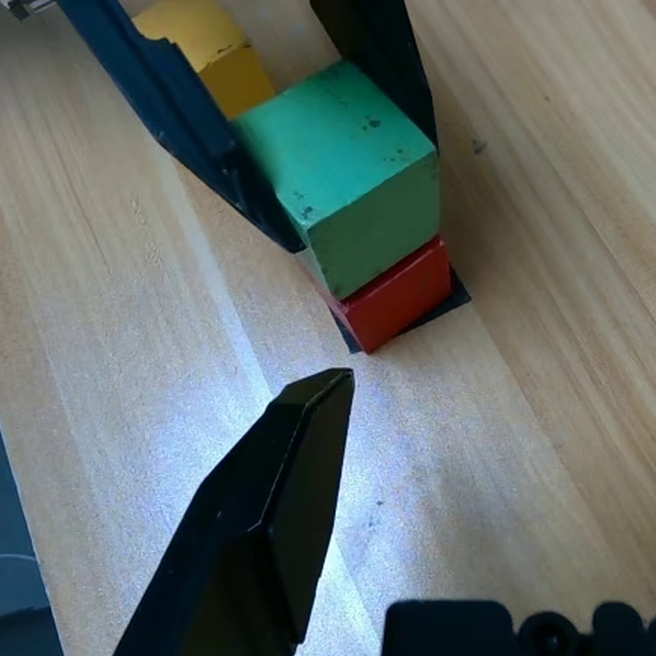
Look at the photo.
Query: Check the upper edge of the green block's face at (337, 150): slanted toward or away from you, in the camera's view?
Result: Away from me
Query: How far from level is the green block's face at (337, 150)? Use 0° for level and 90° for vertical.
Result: 2°
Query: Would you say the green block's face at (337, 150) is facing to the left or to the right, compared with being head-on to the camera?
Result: To the left
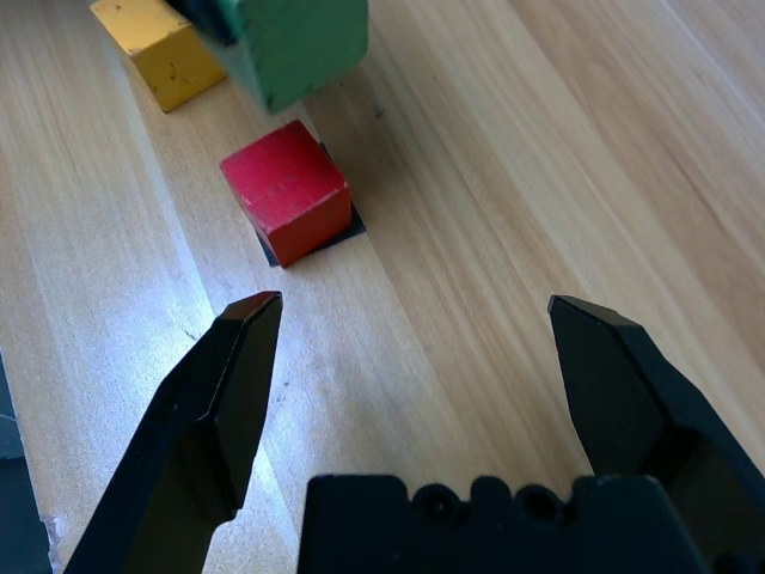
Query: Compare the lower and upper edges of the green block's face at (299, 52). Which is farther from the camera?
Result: The lower edge
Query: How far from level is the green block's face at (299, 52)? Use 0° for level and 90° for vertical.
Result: 79°
